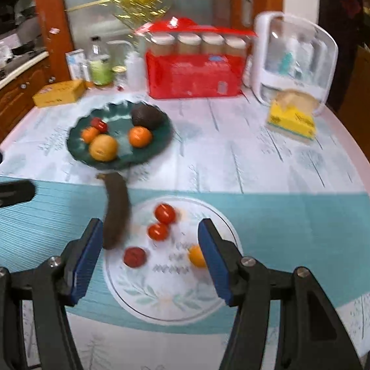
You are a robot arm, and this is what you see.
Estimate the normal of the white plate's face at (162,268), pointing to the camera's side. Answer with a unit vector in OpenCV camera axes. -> [0.05, -0.61, -0.79]
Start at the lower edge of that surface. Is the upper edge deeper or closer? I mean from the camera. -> Deeper
